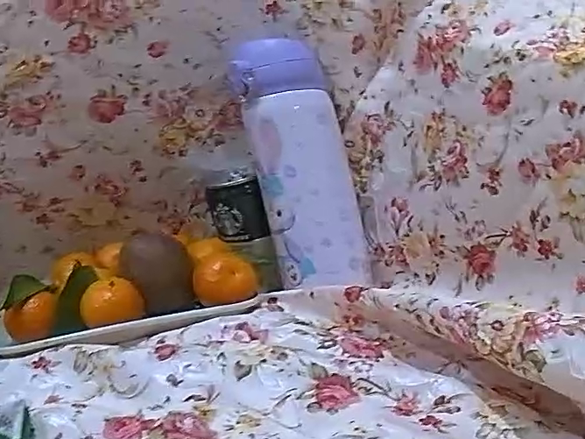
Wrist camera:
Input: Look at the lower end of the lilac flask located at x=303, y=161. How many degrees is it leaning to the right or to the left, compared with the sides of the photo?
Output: To the right by 14 deg
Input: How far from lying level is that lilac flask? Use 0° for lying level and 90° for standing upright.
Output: 75 deg
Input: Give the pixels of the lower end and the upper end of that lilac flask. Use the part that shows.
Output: x=331, y=288 and x=268, y=37
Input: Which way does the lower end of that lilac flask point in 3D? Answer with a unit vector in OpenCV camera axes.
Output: [0.19, 0.98, 0.03]
